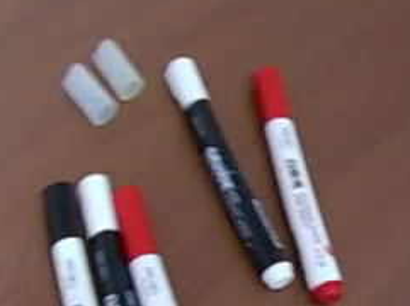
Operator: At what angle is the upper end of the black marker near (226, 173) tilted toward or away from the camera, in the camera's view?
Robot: away from the camera by 28 degrees
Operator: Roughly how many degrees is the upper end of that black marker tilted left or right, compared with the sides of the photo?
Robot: left by 25 degrees
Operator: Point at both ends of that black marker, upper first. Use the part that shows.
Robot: (176, 58) and (283, 286)
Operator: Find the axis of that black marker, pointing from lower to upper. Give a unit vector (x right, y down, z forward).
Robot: [-0.40, -0.77, 0.49]
